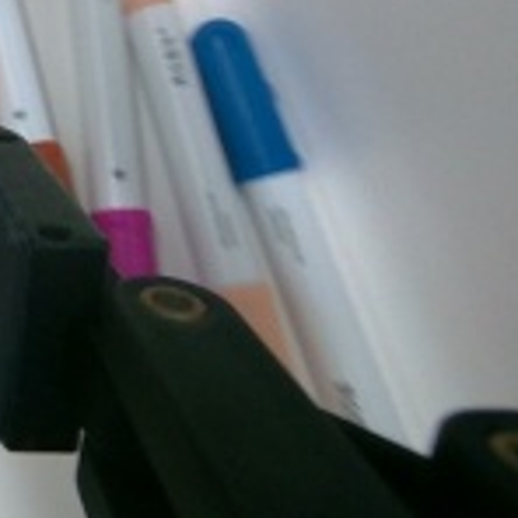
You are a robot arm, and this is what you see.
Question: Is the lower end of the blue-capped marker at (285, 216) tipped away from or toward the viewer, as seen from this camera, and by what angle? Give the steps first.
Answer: Ends: lower (372, 441); upper (211, 21)
Axis, upper to lower (right, down, forward): (0.27, 0.96, 0.04)
Result: 0 degrees.

